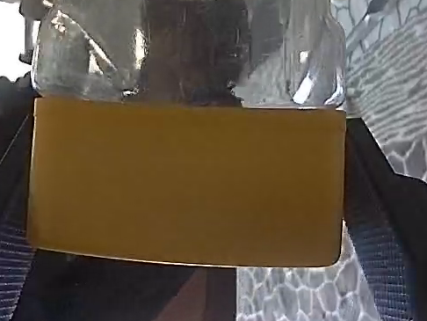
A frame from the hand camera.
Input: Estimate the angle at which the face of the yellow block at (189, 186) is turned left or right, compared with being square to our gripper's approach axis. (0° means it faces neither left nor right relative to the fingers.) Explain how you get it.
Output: Normal (right, down, forward): x=-0.04, y=0.03, z=-1.00
Fingers: x=-0.04, y=-0.56, z=0.83
Result: 6° left
